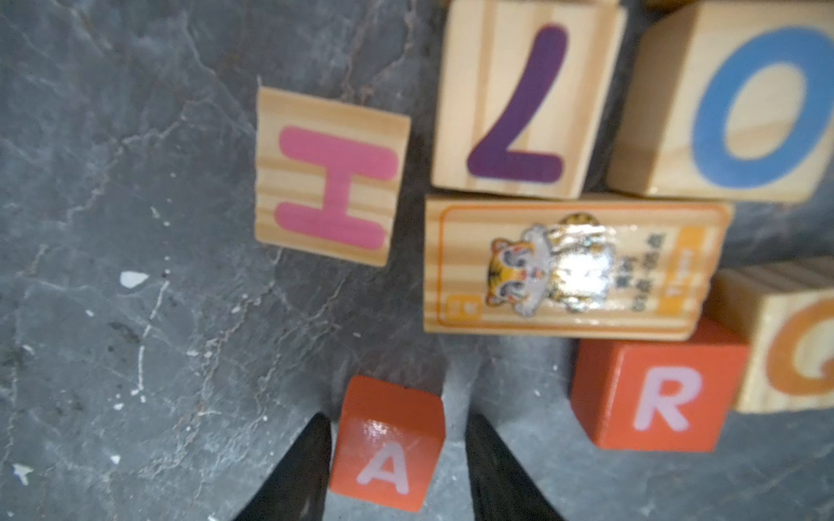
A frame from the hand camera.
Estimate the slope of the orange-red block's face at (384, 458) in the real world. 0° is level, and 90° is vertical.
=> 3 degrees.
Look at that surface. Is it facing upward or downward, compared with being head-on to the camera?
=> Down.
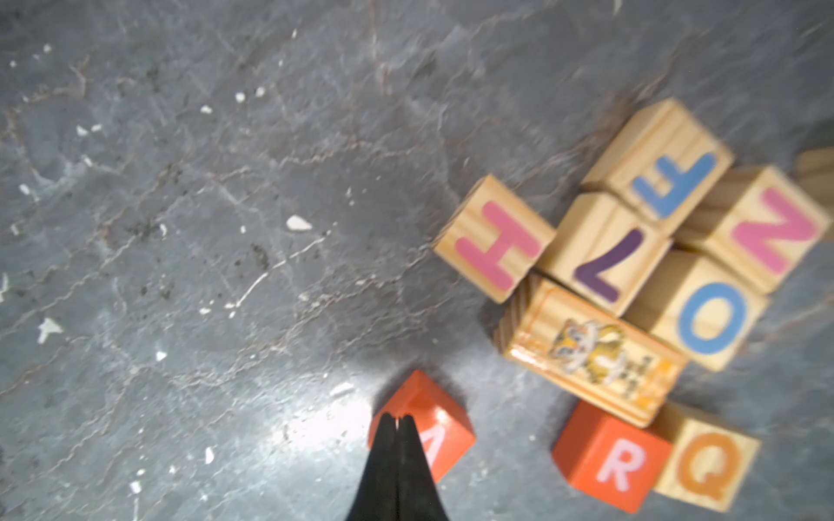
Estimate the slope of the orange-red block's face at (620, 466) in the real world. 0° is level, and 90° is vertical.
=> 1 degree.
